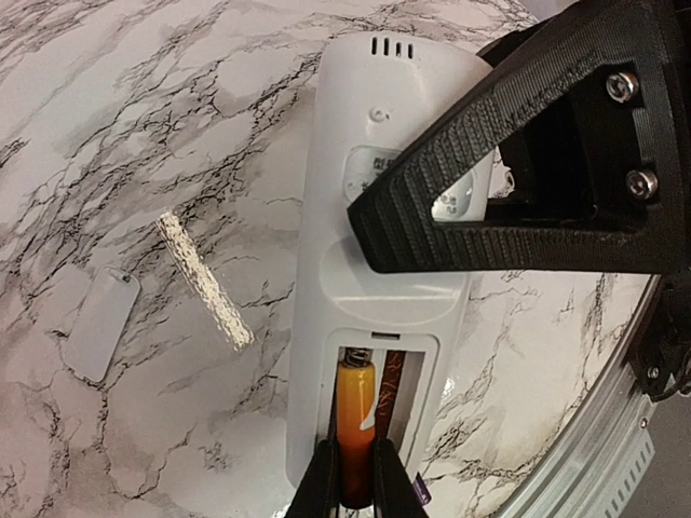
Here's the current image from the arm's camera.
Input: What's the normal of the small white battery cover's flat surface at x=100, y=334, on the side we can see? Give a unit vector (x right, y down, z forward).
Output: [0.31, -0.27, -0.91]
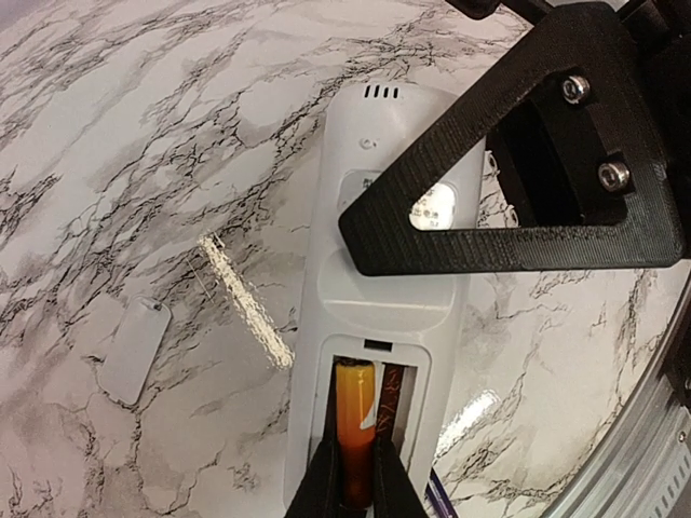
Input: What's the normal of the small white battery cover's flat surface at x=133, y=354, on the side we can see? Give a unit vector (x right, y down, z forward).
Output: [0.15, -0.33, -0.93]
